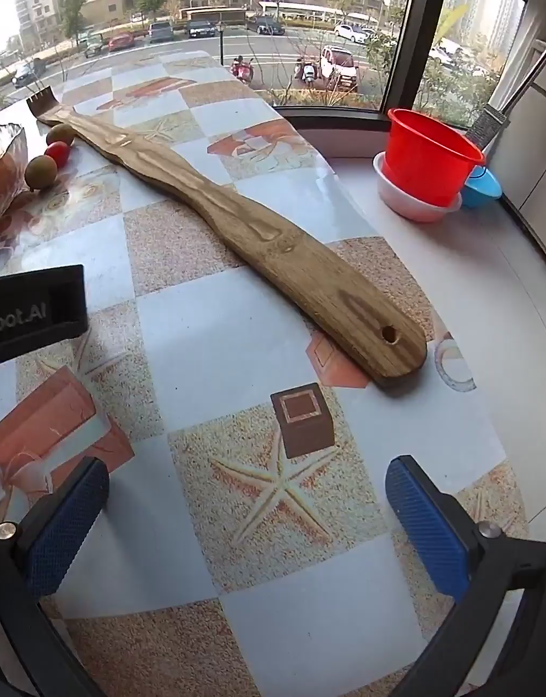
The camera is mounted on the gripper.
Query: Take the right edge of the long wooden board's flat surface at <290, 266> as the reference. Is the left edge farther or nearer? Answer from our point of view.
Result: nearer
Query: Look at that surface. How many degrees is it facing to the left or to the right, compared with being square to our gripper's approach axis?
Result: to the left by 1 degree
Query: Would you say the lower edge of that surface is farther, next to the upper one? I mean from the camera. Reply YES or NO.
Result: NO
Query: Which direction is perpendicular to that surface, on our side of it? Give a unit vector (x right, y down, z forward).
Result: [0.07, -0.43, -0.90]
